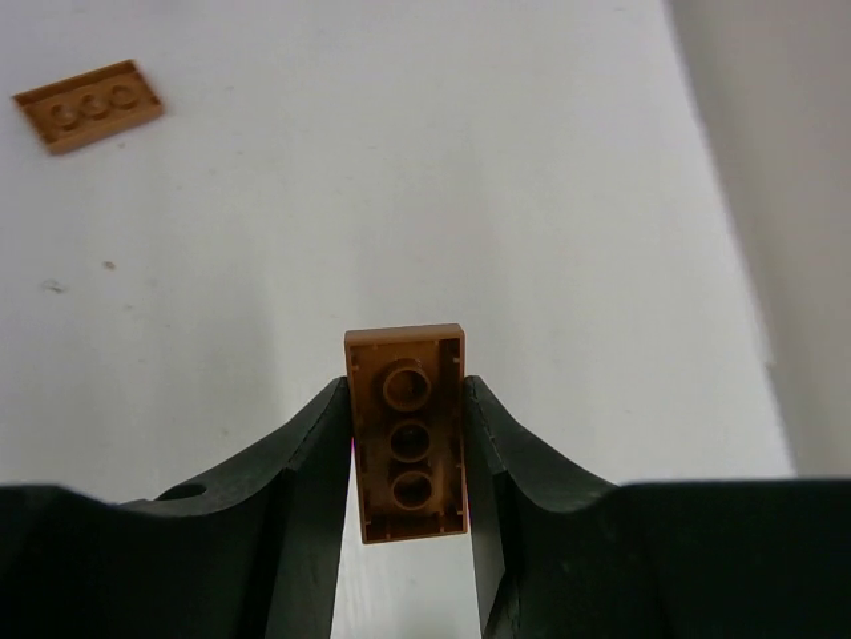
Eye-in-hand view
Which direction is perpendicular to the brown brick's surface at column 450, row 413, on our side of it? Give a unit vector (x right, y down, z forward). [0.17, 0.19, -0.97]
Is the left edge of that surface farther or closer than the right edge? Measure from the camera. Closer.
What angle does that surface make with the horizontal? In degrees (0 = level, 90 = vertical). 26°.
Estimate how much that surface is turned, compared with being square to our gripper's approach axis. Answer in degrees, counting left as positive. -13
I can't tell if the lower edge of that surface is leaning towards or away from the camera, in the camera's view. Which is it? Away.
